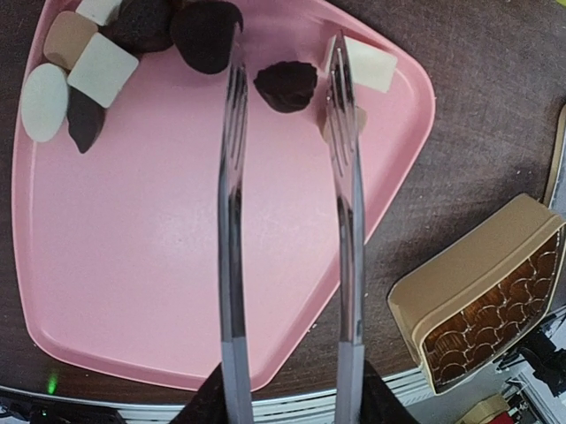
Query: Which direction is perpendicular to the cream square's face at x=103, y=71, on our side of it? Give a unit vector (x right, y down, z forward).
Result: (0.20, 0.48, -0.85)
